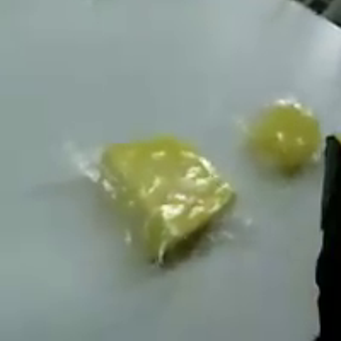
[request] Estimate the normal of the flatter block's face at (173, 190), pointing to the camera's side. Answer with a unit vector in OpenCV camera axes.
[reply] (0.36, -0.61, -0.71)
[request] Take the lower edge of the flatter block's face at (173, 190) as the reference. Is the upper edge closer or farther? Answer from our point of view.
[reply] Farther
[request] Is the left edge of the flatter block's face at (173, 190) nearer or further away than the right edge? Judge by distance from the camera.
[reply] Nearer
